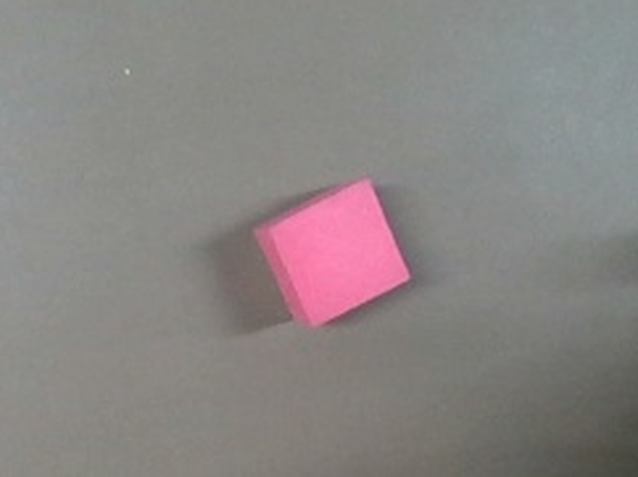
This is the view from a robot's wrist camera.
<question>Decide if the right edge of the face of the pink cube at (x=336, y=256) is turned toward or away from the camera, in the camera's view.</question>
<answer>away</answer>
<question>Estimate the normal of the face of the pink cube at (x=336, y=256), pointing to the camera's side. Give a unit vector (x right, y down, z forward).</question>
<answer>[0.17, 0.01, -0.98]</answer>
